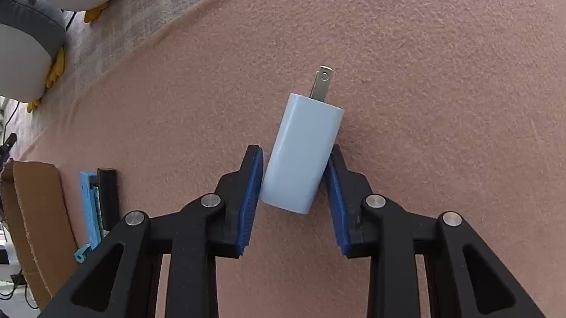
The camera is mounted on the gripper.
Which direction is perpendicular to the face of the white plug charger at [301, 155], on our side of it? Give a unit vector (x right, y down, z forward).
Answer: [-0.02, 0.19, -0.98]
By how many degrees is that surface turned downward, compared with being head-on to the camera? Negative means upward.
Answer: 10
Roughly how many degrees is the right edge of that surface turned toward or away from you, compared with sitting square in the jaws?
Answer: Away from me by 1 degree.
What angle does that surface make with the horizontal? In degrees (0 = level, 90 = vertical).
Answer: 18 degrees.
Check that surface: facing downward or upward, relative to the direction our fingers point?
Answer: Upward.
